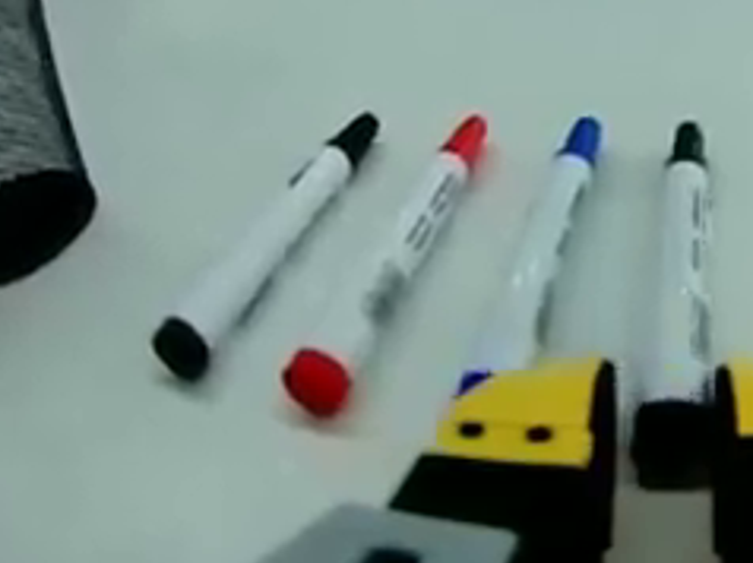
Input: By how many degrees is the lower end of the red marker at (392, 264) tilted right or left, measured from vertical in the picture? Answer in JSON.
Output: {"direction": "left", "degrees": 33}
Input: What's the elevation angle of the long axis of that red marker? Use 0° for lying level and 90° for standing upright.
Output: 1 deg.
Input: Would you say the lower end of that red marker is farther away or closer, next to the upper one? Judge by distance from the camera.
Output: Closer.
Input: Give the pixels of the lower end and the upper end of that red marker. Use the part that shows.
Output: (303, 408) and (488, 121)
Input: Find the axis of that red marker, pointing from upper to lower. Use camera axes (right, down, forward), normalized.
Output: (-0.42, 0.62, -0.67)
